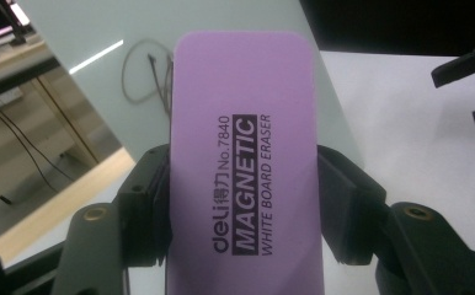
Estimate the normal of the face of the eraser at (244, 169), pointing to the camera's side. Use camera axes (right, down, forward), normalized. x=0.10, y=-0.10, z=-0.99
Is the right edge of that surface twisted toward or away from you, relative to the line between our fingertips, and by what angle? 1° away from me.
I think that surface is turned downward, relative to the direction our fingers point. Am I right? No.
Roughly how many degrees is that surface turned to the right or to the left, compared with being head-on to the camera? 7° to the right.
